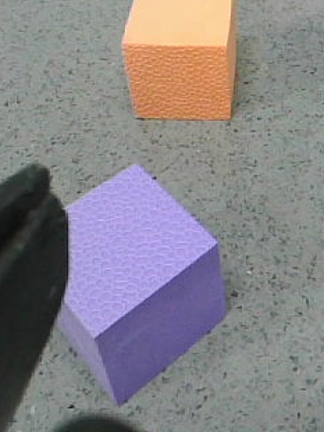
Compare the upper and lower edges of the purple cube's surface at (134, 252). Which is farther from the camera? The upper edge
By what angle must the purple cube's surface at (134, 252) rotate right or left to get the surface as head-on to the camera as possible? Turn it right by 10°
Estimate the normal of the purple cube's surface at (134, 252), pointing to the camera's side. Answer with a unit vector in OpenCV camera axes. x=-0.11, y=-0.59, z=-0.80
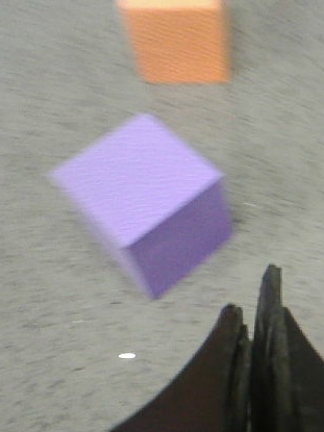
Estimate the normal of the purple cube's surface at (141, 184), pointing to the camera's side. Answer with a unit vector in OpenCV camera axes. x=-0.19, y=-0.54, z=-0.82
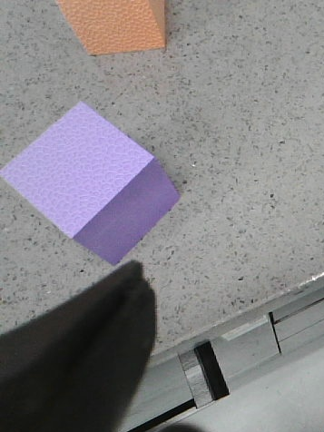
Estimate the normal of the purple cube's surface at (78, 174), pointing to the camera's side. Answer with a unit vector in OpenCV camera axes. x=-0.27, y=-0.34, z=-0.90
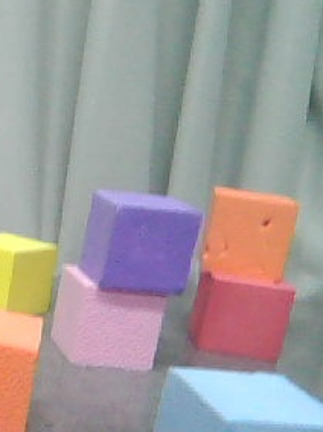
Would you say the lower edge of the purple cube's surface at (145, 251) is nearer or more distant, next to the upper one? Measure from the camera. More distant
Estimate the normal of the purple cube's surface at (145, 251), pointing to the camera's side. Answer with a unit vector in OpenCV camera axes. x=0.33, y=0.20, z=-0.92
